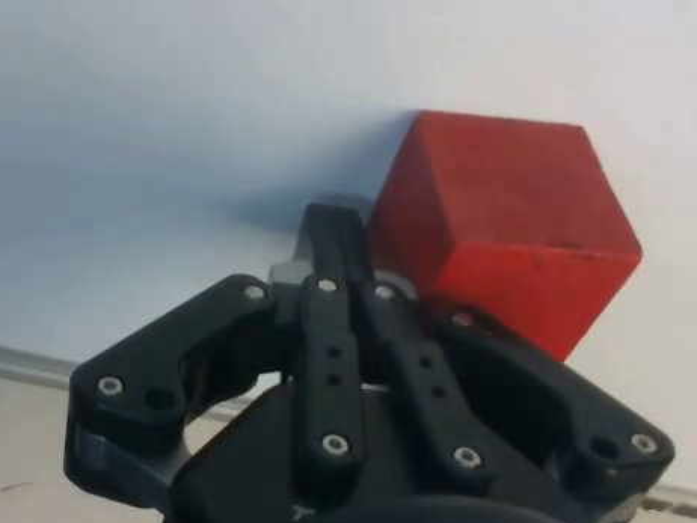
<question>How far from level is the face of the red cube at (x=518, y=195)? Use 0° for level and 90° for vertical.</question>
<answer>74°</answer>
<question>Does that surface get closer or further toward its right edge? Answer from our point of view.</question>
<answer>further</answer>
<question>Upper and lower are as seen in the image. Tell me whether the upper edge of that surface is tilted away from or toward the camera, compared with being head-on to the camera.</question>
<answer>away from the camera</answer>
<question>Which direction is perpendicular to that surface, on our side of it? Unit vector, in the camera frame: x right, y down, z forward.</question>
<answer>x=0.17, y=-0.86, z=-0.48</answer>
